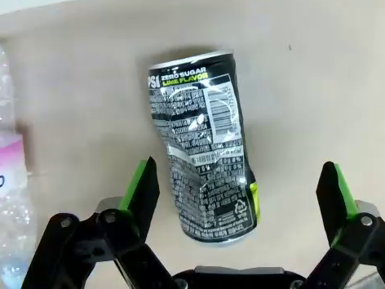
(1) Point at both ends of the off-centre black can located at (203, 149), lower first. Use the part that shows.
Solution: (221, 242) and (187, 56)
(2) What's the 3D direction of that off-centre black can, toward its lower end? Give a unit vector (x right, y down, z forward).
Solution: [0.18, 0.95, 0.25]
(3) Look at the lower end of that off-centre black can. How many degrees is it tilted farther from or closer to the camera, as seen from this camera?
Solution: Farther by 17 degrees.
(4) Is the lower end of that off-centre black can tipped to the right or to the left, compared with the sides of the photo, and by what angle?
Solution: Right by 11 degrees.
